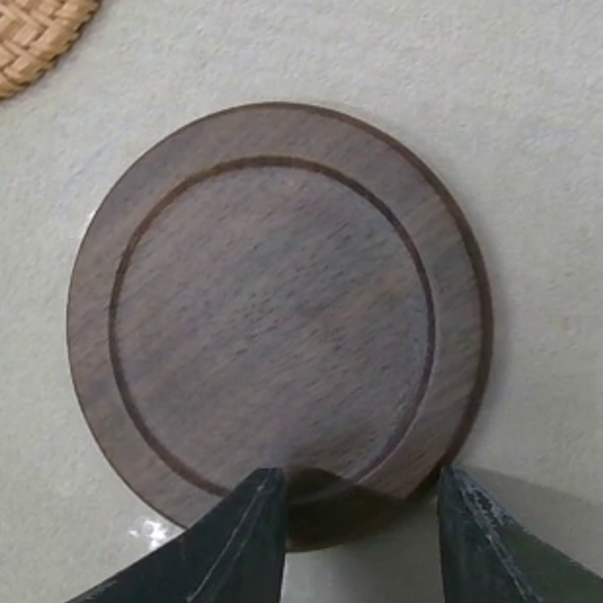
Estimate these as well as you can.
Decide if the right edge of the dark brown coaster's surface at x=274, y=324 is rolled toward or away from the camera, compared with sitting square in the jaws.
toward the camera
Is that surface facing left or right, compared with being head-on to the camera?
left
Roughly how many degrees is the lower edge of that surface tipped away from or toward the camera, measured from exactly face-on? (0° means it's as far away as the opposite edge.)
2 degrees toward the camera
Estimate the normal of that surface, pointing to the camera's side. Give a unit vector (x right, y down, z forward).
[-0.31, -0.07, -0.95]
